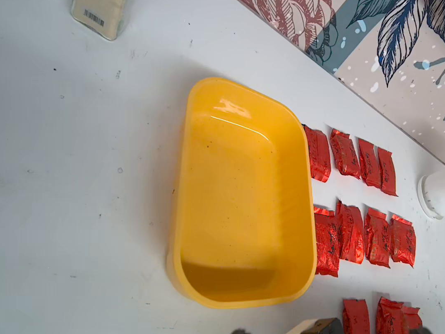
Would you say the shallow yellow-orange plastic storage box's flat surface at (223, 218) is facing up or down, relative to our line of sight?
up
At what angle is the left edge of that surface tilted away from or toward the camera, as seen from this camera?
toward by 23 degrees
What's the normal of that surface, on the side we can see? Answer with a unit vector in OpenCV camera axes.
[0.38, -0.37, -0.85]
